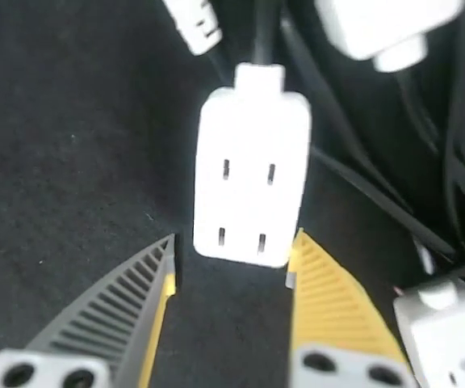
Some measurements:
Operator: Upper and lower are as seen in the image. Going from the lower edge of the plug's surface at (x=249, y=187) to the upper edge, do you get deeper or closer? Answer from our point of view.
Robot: closer
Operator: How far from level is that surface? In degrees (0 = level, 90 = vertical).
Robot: 7°
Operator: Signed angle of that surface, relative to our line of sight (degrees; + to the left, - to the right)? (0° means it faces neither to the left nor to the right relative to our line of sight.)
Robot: 0
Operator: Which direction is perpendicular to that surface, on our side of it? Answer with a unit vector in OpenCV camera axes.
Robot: x=-0.04, y=0.46, z=-0.89
